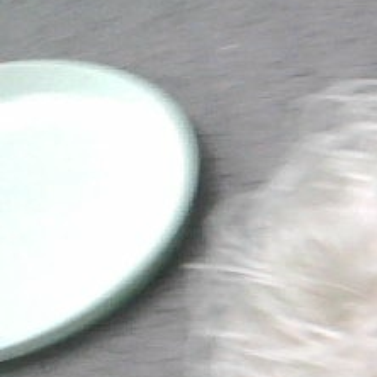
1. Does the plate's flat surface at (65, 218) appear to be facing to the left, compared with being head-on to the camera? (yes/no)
yes
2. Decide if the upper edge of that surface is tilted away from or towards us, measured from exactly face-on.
away
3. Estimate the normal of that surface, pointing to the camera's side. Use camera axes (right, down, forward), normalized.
x=-0.31, y=-0.67, z=-0.68
